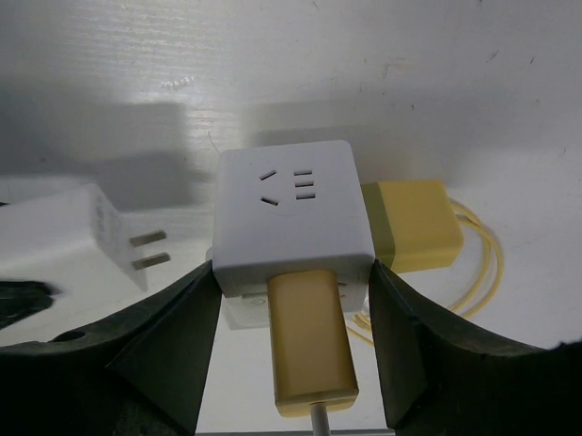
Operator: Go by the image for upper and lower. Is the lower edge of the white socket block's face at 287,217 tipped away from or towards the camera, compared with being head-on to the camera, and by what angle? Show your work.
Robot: Normal (right, down, forward): [-0.07, -0.58, -0.82]
Result: Towards by 35°.
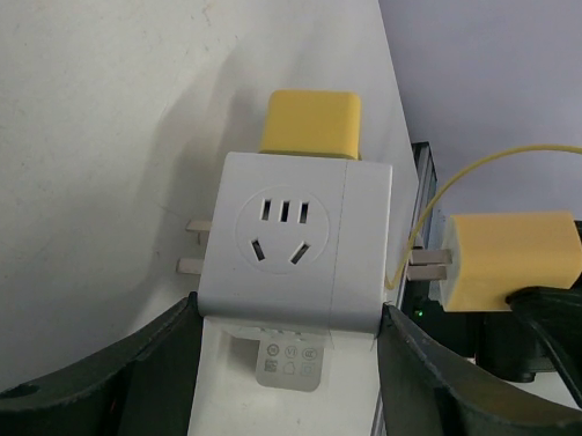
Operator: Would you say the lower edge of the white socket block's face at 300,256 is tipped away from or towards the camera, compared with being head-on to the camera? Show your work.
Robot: Normal (right, down, forward): [-0.07, -0.43, -0.90]
Result: Towards.
